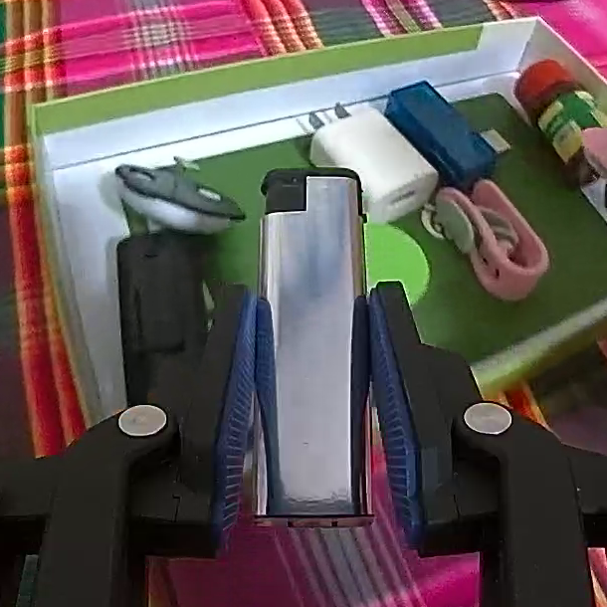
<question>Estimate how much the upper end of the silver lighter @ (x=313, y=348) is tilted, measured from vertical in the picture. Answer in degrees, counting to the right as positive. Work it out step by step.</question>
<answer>Ends: upper (x=313, y=169); lower (x=312, y=525)
Result: 0</answer>
